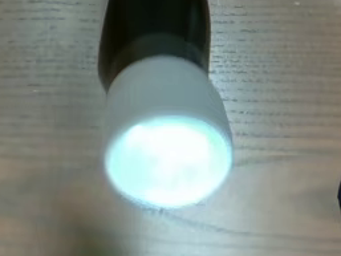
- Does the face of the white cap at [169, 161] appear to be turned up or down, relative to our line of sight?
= down
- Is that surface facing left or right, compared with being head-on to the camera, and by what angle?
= 7 deg right
